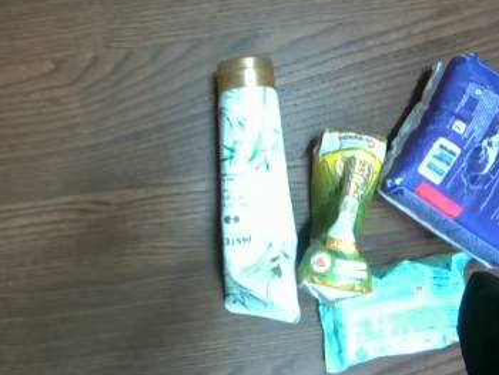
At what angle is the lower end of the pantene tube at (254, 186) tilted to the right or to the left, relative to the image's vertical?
5° right.
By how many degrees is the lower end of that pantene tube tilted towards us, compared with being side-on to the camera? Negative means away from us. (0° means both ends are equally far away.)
0
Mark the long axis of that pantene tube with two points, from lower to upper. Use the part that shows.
(265, 323) and (244, 57)
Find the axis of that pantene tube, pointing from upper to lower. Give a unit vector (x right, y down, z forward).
x=0.07, y=1.00, z=0.00
